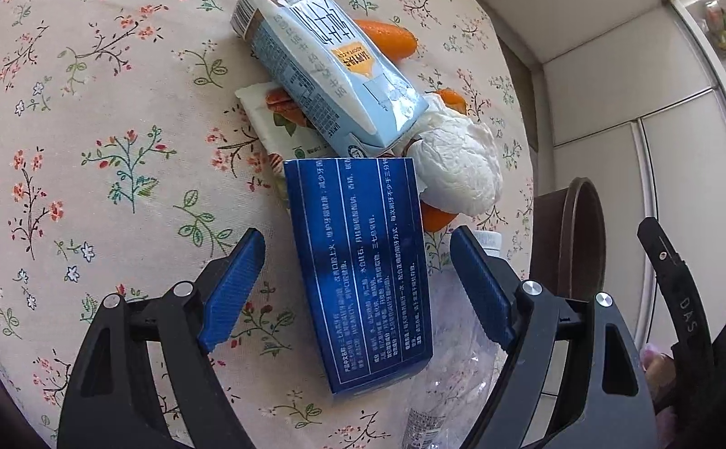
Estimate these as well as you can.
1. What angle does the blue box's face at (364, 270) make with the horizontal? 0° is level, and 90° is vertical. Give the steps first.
Normal (right, down, forward): x=0.44, y=0.05, z=-0.89
Up: x=0.49, y=-0.04, z=-0.87
Result: 6 deg
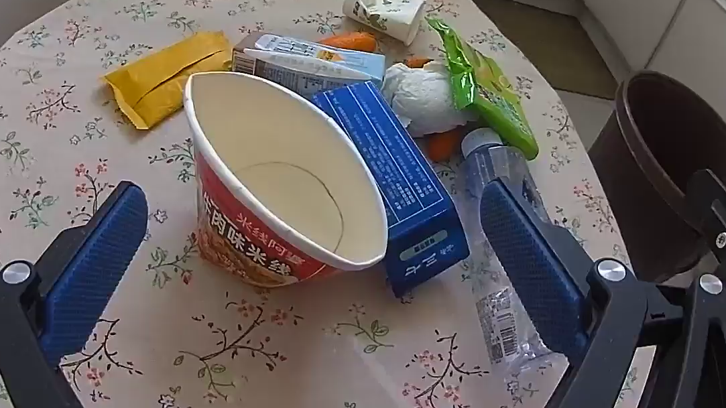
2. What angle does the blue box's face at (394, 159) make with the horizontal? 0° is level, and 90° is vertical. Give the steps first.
Normal (right, down, forward): x=0.10, y=-0.36, z=-0.93
Up: x=0.20, y=-0.52, z=-0.83
Result: 13 deg
